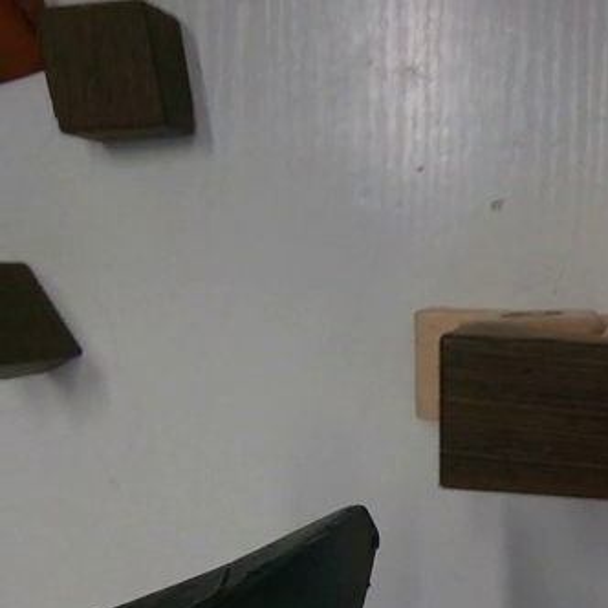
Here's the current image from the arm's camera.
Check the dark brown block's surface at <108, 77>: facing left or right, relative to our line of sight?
Left
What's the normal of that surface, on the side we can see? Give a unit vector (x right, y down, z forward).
x=-0.39, y=0.08, z=-0.92
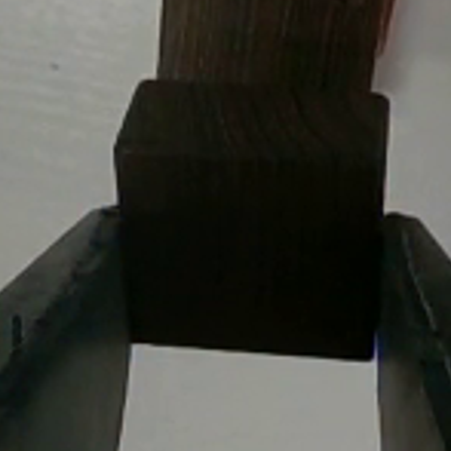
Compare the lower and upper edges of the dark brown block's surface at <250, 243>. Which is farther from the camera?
Lower
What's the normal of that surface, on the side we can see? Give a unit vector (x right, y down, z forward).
x=-0.14, y=0.55, z=-0.82
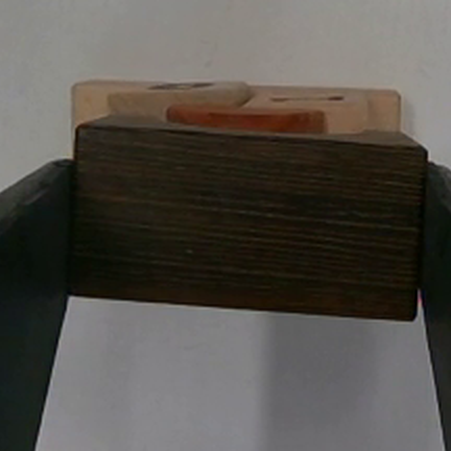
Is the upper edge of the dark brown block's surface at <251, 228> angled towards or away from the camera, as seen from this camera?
Towards
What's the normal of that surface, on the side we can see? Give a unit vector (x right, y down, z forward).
x=-0.13, y=0.19, z=-0.97
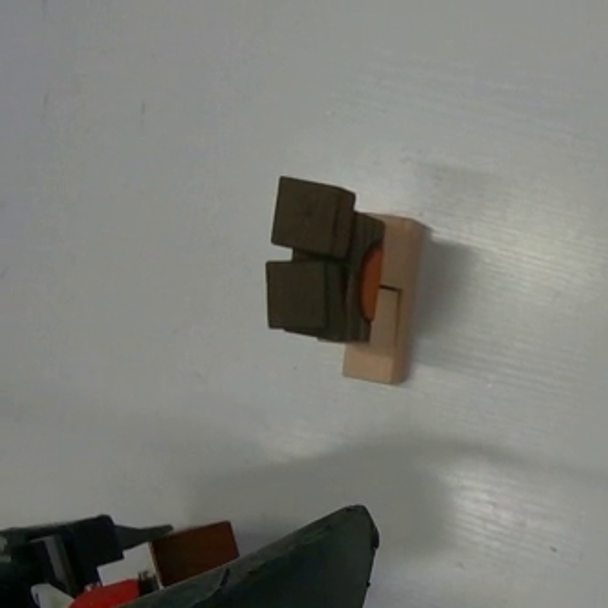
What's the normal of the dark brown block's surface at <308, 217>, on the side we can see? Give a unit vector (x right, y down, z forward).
x=-0.48, y=-0.05, z=-0.88
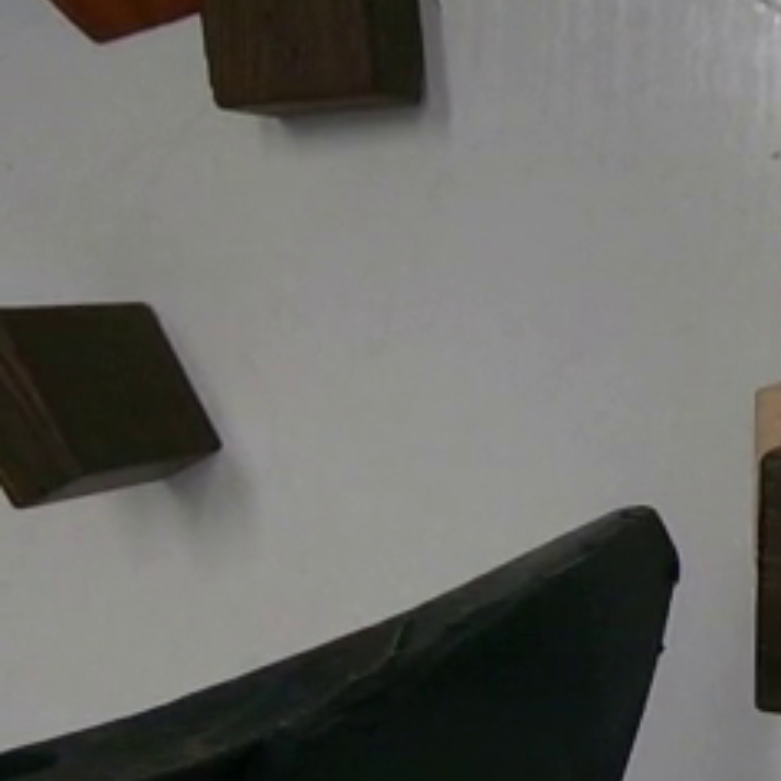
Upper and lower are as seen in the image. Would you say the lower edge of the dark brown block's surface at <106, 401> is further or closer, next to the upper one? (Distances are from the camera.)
Closer
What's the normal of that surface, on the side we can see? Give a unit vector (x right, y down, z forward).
x=0.69, y=-0.40, z=-0.60
